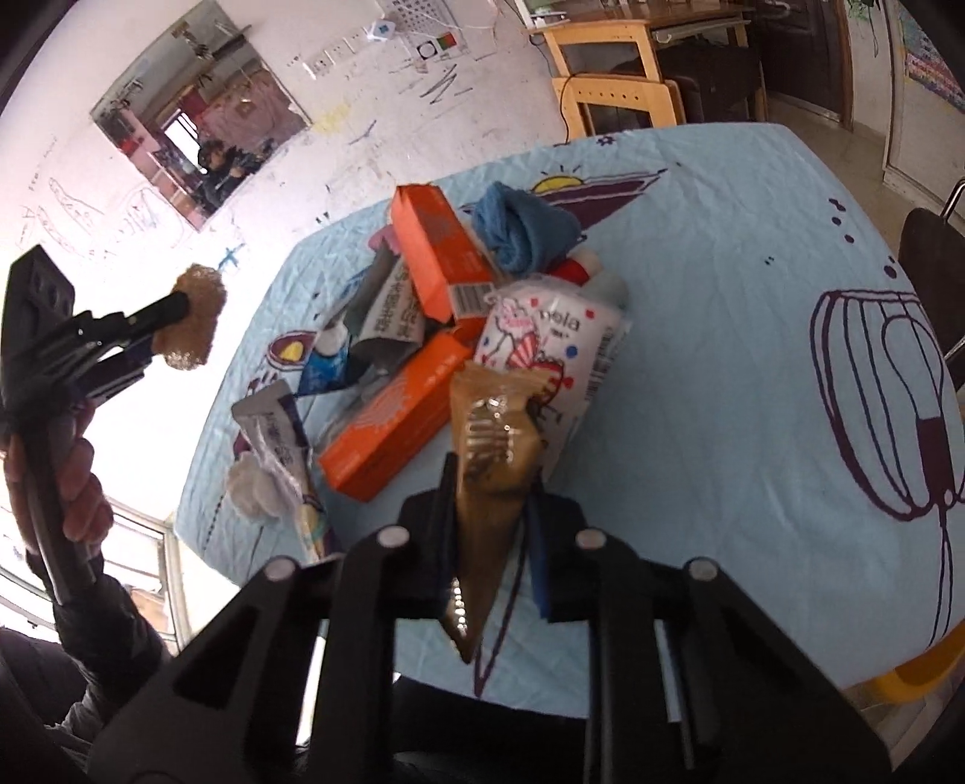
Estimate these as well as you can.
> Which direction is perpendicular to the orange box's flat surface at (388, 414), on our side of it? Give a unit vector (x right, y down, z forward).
(-0.38, -0.48, -0.79)
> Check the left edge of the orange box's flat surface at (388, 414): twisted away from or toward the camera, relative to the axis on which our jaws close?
Away from the camera.
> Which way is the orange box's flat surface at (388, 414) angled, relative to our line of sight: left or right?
Left.
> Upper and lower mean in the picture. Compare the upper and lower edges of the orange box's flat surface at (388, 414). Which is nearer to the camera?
The lower edge.
